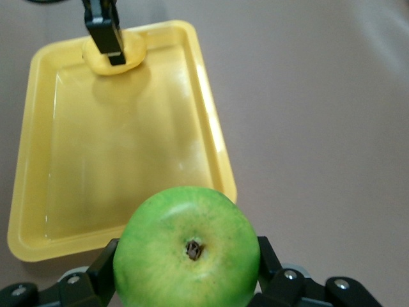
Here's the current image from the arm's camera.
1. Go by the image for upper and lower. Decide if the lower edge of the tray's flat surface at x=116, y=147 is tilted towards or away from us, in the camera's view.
Towards us
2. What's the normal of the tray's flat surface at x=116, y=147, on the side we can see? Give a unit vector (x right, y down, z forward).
[-0.06, -0.41, -0.91]
